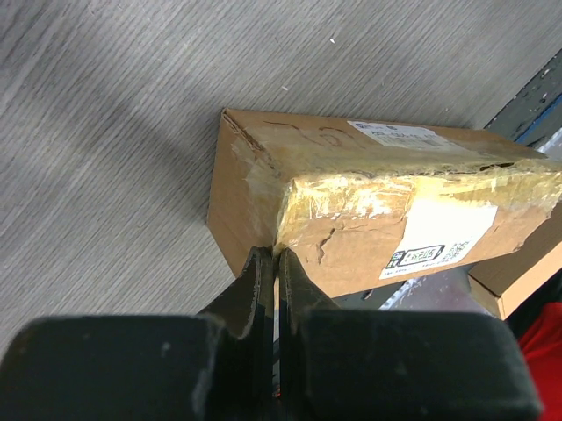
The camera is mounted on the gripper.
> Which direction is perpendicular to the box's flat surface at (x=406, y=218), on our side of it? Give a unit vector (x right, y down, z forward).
x=0.46, y=0.53, z=-0.71
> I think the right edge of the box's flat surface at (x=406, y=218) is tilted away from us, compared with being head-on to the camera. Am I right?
Yes
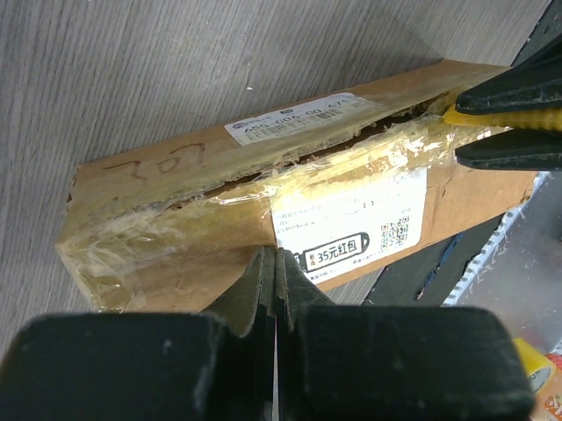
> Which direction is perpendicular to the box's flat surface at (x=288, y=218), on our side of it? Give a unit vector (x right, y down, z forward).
x=0.36, y=0.44, z=-0.83
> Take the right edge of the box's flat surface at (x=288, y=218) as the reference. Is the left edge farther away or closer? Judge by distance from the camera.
Closer
